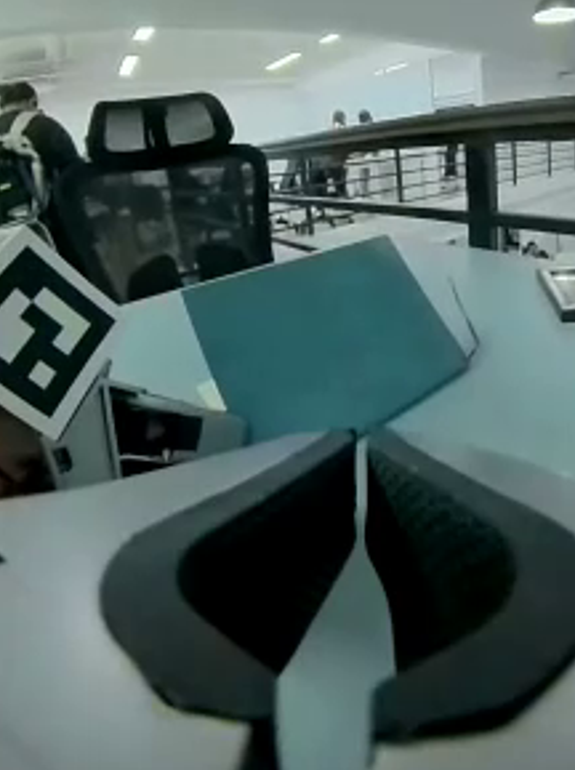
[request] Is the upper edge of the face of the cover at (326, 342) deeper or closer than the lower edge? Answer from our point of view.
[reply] deeper
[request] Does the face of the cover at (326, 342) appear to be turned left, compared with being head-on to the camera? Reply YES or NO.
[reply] NO
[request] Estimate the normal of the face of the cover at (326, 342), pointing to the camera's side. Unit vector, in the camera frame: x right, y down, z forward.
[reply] [0.24, -0.21, -0.95]
